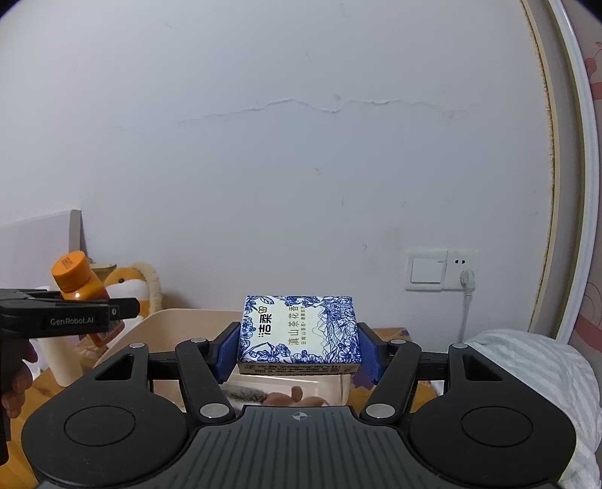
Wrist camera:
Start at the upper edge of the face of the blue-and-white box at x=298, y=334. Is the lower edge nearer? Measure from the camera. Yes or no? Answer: yes
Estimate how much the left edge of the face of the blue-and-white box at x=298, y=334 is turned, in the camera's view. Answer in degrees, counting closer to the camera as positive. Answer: 1
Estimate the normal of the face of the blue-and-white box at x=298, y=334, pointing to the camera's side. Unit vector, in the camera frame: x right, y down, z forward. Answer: [0.02, -0.75, -0.66]
